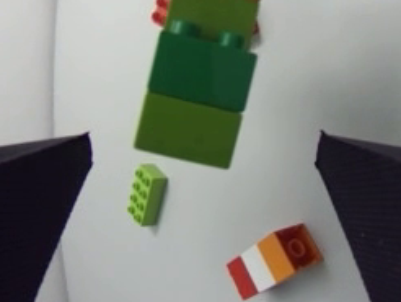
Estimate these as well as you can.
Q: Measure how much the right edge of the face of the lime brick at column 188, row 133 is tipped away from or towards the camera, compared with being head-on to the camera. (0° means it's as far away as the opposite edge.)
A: 1 deg away from the camera
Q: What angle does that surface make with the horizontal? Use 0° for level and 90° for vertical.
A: 56 deg
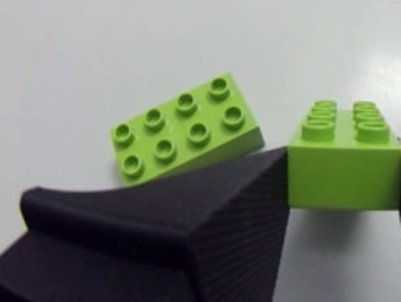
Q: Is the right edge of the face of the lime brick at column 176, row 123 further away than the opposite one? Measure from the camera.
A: no
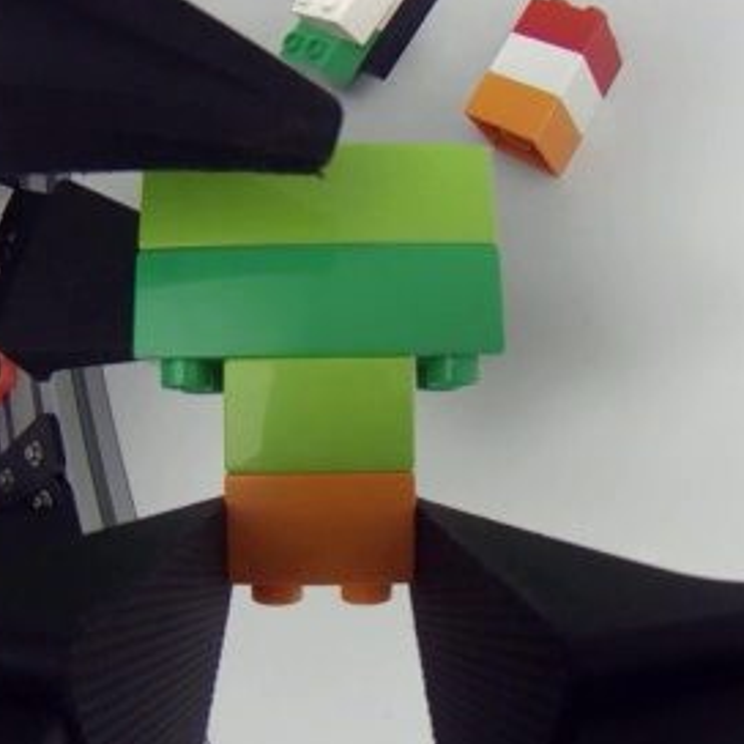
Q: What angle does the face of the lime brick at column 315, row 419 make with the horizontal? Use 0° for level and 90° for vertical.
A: 35 deg
